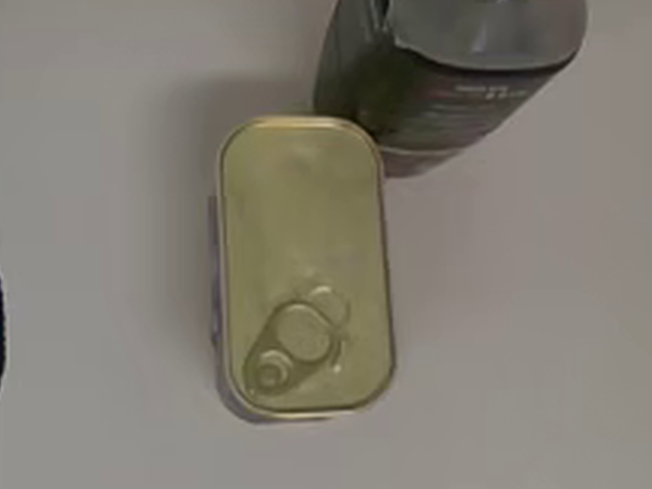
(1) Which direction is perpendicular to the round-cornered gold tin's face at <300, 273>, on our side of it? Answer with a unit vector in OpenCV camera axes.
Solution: [0.19, -0.21, -0.96]
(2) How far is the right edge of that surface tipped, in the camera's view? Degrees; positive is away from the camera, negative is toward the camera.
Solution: 10
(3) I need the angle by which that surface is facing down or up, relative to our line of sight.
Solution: 11 deg up
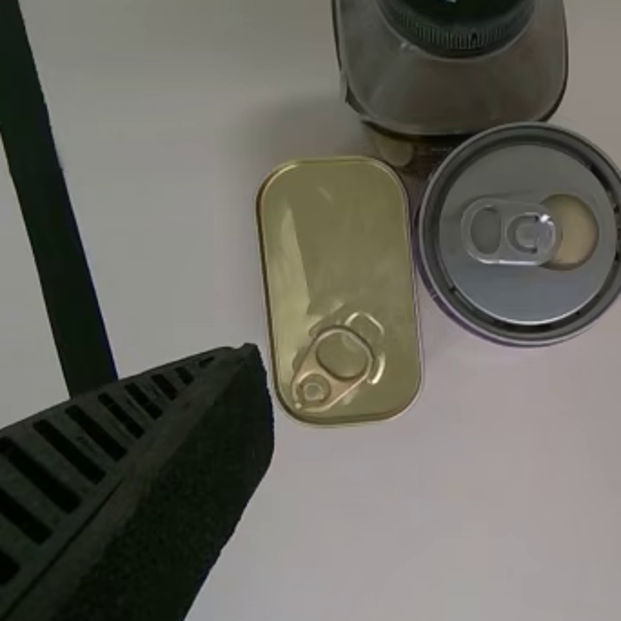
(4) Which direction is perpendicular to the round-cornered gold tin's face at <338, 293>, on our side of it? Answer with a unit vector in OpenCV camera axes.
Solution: [-0.19, 0.06, -0.98]
